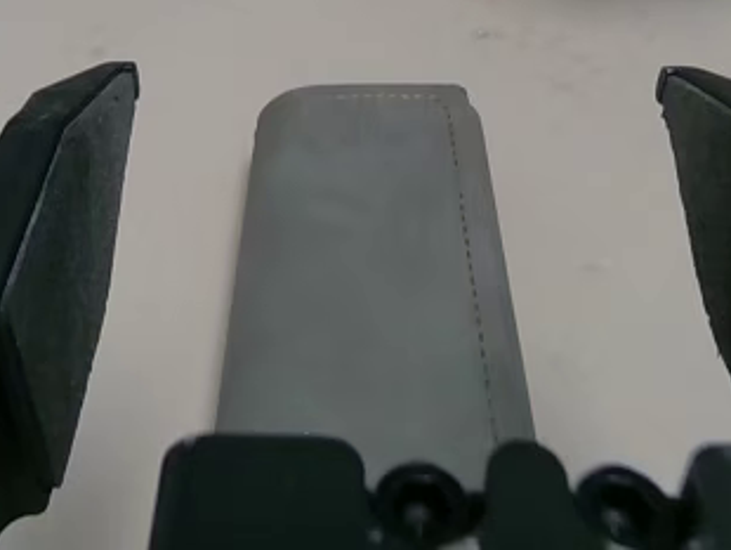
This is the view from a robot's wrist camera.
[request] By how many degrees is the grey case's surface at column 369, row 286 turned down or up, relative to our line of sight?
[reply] 39° up
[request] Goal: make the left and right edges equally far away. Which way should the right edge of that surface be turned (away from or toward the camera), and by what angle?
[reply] turn it 1° away from the camera
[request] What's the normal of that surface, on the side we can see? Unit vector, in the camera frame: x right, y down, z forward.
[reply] (-0.02, -0.64, -0.76)
